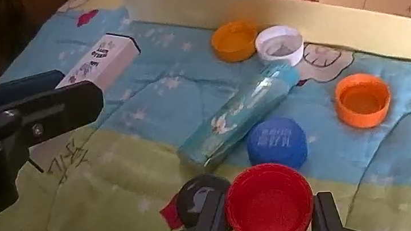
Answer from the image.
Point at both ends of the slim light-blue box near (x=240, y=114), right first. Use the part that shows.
(x=293, y=64) and (x=188, y=165)
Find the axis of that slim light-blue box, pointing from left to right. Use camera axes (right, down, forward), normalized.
x=0.69, y=-0.64, z=0.34
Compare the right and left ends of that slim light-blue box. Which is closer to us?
Left
